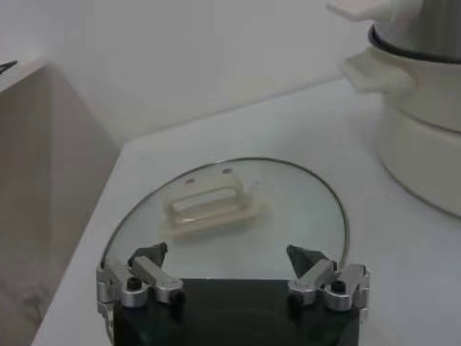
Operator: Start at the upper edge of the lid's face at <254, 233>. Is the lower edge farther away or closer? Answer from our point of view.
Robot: Closer
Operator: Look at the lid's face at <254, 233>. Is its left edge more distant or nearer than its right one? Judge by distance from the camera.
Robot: More distant
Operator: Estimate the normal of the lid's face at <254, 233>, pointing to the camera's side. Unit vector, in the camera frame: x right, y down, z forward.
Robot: (-0.26, -0.77, -0.58)
